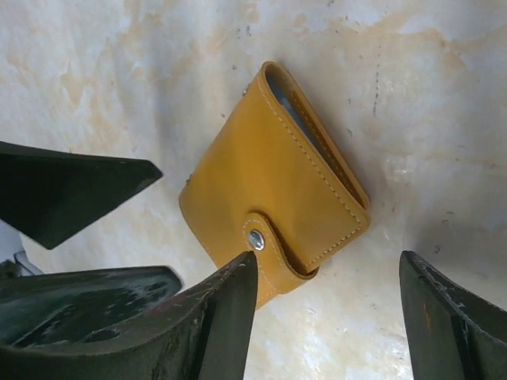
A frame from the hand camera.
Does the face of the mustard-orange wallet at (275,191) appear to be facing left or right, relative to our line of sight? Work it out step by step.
Normal (right, down, forward): x=-0.75, y=0.26, z=-0.61
Result: Left
